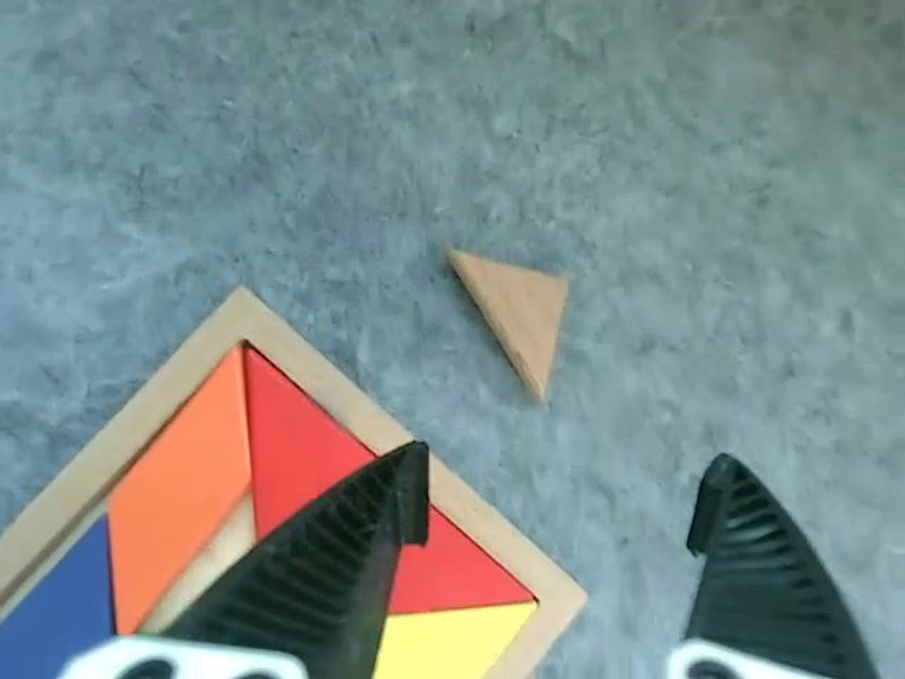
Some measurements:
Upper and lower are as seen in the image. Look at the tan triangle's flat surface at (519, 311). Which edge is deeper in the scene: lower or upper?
The upper edge.
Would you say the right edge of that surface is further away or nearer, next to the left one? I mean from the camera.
Further away.
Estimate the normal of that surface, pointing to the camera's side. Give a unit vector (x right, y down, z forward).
(0.09, -0.15, -0.98)
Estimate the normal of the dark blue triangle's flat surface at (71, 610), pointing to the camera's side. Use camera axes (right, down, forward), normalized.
(0.02, -0.13, -0.99)
